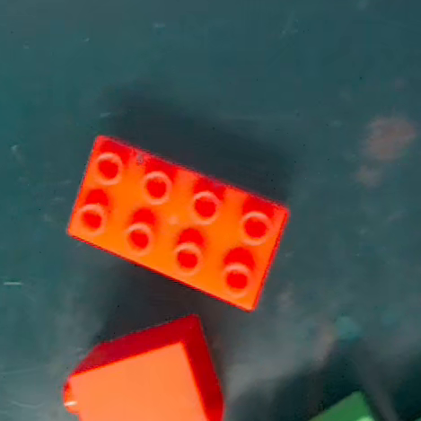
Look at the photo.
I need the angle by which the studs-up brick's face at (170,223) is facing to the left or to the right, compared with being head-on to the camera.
To the left by 9°.
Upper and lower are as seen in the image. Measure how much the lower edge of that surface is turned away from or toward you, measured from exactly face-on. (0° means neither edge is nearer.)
Away from me by 4°.
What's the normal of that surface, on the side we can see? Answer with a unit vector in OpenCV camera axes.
(-0.09, 0.05, -0.99)
